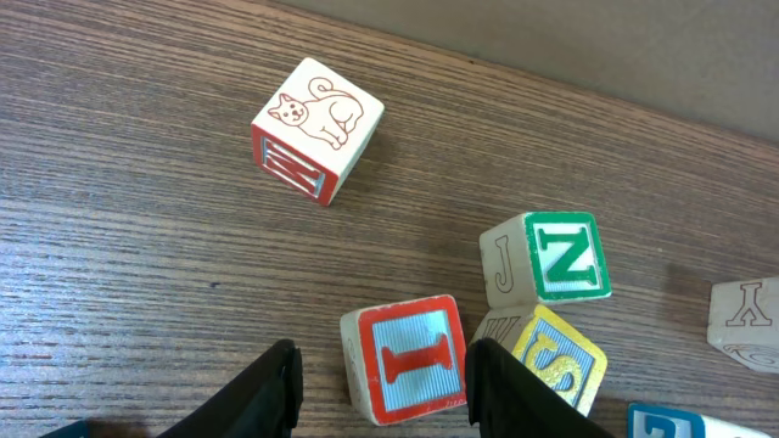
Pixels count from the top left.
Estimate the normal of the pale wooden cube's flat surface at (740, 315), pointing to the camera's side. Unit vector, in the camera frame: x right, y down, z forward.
[-0.87, -0.48, -0.09]

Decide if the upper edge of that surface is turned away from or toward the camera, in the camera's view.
Away.

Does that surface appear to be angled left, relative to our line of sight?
Yes.

